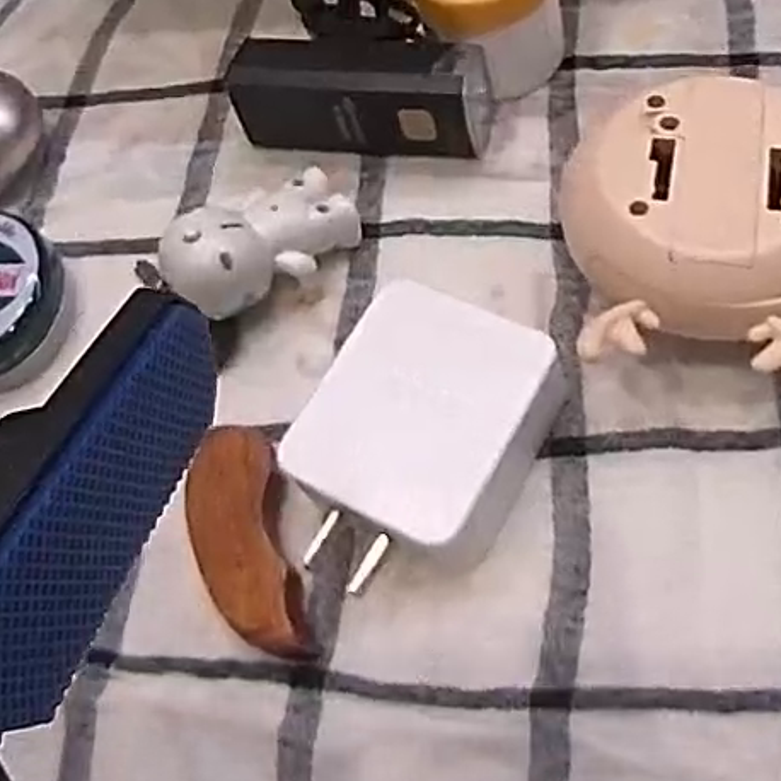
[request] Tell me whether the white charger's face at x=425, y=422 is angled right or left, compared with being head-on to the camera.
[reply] Left
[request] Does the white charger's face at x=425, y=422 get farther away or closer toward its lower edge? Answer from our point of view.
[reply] Closer
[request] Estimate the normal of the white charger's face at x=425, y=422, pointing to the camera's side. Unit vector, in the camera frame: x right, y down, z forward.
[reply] x=-0.24, y=-0.42, z=-0.87
